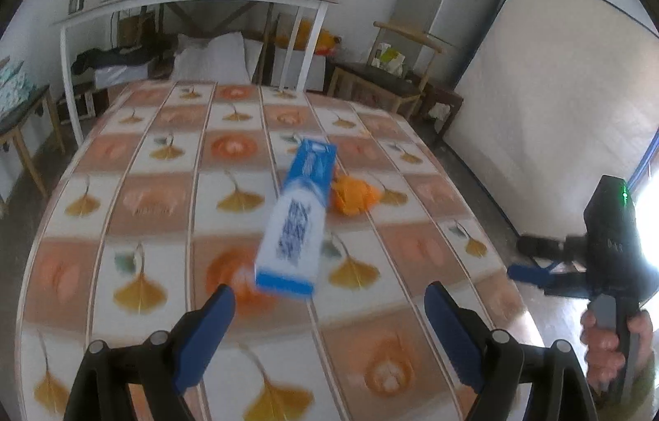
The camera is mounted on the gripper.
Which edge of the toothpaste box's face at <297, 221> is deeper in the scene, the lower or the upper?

upper

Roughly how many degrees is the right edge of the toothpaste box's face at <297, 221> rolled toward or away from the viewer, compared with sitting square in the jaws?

away by 14°

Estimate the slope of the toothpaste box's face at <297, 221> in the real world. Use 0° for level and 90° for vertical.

0°

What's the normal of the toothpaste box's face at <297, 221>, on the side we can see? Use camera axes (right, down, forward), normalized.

x=0.26, y=-0.68, z=-0.68

